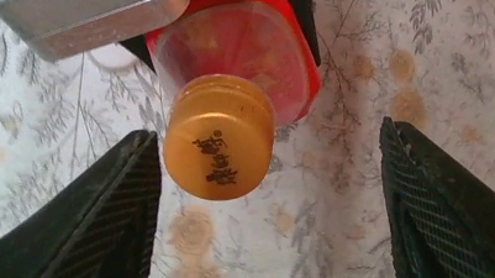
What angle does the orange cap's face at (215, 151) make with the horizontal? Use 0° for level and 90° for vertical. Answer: 36 deg
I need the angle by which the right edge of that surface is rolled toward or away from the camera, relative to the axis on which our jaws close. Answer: 2 deg away
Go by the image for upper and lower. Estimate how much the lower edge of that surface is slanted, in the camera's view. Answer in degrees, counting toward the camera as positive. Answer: -33
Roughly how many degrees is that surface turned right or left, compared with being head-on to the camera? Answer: 4 deg left
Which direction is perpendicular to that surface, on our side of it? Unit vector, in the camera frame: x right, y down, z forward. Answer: (0.00, 0.53, -0.85)
